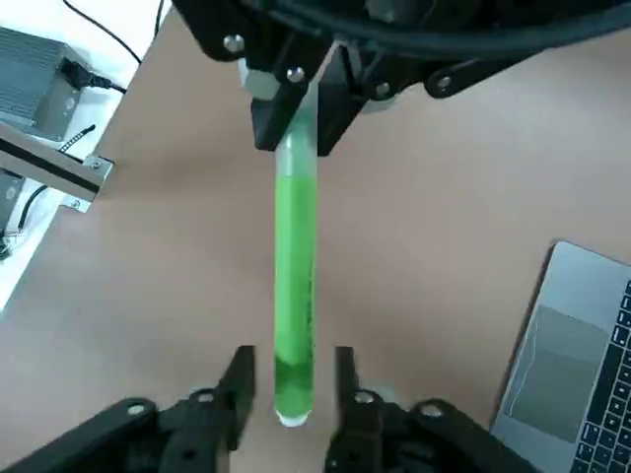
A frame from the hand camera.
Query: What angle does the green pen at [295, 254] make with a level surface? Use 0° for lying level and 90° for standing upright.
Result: 8 degrees
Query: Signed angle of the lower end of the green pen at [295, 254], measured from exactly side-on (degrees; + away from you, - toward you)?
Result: 3
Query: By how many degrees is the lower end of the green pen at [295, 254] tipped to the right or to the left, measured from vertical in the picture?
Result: Left by 1 degree
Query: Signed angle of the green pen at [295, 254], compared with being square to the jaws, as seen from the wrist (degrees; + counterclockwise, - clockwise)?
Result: -1
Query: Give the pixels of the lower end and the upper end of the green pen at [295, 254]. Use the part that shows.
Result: [292, 426] and [298, 87]
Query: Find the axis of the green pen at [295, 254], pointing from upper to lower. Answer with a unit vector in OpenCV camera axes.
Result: [-0.02, 1.00, 0.00]
